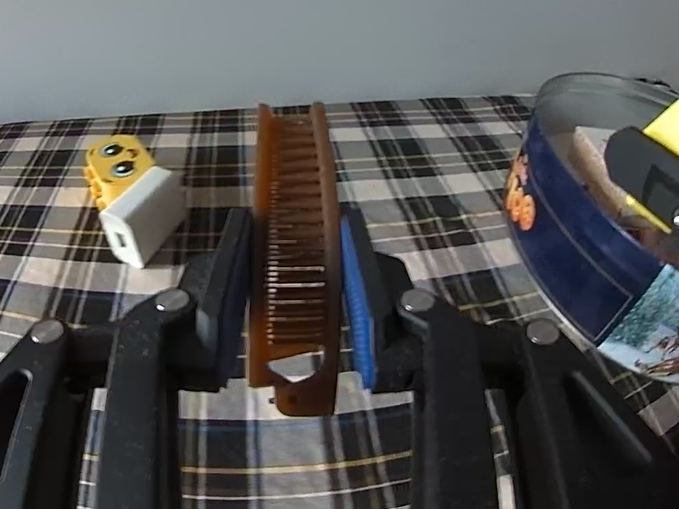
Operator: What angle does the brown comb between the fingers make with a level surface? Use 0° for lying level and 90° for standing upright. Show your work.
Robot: Ends: lower (x=298, y=416); upper (x=294, y=103)
Axis, upper to lower (right, down, forward): [0.06, 0.96, -0.29]
Up: [0.07, -0.67, -0.74]
Result: 25 deg
